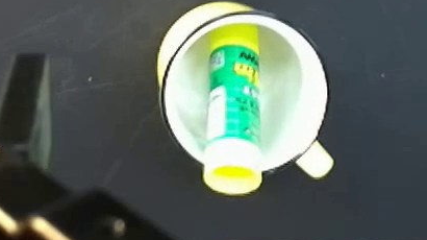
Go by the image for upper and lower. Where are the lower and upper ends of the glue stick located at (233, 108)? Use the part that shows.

(233, 194) and (234, 24)

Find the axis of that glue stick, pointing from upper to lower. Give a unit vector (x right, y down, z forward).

[-0.03, 0.81, -0.58]

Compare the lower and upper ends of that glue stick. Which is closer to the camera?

the lower end

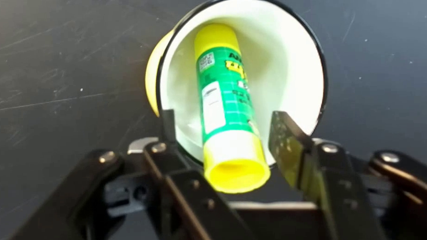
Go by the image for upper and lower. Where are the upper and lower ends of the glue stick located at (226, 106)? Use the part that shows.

(211, 24) and (242, 192)

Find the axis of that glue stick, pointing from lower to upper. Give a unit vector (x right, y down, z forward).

[-0.10, -0.76, 0.65]

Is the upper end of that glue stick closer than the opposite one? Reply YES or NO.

NO

